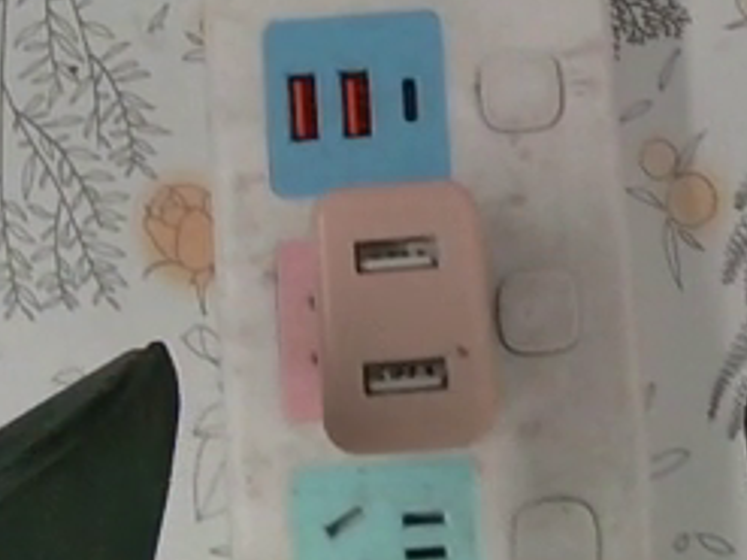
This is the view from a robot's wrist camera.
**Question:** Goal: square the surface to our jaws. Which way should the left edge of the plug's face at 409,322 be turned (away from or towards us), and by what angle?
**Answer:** Turn it 2 degrees away from us.

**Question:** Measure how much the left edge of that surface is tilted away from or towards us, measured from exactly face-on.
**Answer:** 1 degree away from us.

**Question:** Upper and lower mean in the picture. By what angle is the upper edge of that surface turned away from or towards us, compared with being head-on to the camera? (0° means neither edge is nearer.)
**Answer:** 2 degrees away from us.

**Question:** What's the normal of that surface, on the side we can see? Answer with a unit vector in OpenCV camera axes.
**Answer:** x=-0.04, y=-0.07, z=-1.00

